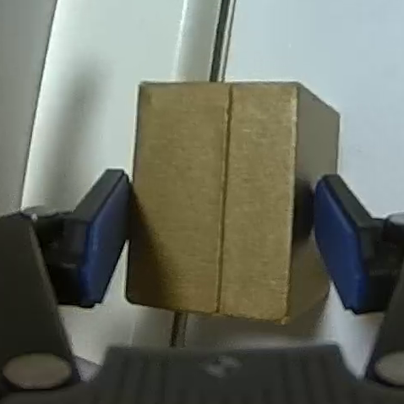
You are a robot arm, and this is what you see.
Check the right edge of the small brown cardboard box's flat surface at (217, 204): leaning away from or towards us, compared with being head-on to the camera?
Towards.
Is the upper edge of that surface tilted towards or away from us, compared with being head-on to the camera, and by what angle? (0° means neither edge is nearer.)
2° away.
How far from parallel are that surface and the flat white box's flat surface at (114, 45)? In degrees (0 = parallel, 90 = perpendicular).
6°.
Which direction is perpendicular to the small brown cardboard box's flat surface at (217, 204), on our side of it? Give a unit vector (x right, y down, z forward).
x=-0.36, y=-0.04, z=-0.93
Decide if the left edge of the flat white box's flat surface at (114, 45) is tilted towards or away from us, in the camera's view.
Away.
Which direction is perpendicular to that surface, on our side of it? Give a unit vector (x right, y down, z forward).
x=-0.44, y=0.00, z=-0.90
